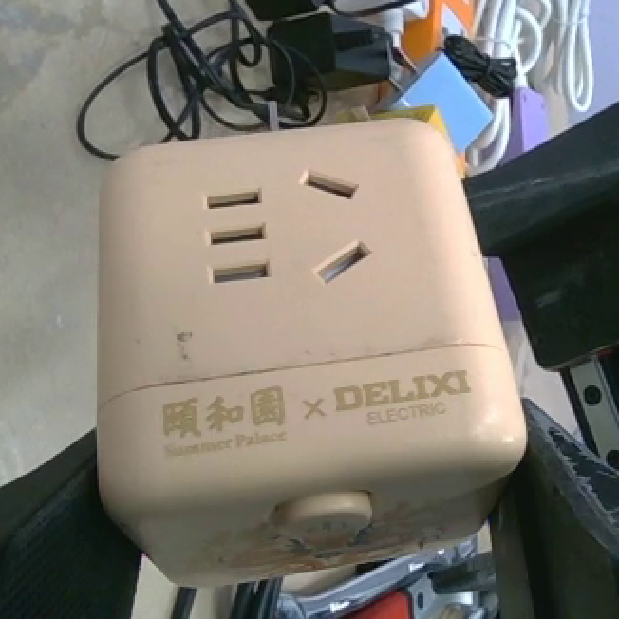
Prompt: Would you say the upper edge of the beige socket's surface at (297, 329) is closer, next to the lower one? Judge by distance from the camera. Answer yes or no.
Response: No

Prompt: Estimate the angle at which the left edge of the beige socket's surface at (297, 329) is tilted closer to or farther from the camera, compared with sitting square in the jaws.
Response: Closer to the camera by 2°

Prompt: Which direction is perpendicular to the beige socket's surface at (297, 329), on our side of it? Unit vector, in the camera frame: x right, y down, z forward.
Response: x=-0.03, y=-0.45, z=-0.89

